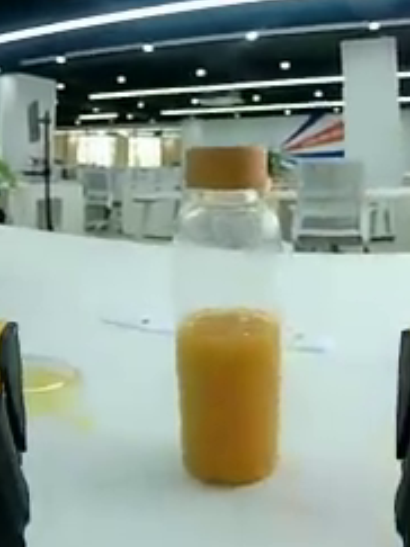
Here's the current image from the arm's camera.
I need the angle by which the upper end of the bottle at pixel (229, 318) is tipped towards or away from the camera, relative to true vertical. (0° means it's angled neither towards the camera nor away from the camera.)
2 degrees away
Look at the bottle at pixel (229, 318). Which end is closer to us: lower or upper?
upper
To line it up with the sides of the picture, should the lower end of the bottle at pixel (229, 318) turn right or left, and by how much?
turn it 2 degrees left
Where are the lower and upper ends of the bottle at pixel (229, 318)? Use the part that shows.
(235, 484) and (222, 148)
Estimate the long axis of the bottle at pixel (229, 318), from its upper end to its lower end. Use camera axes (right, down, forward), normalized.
(0.04, 0.98, 0.19)
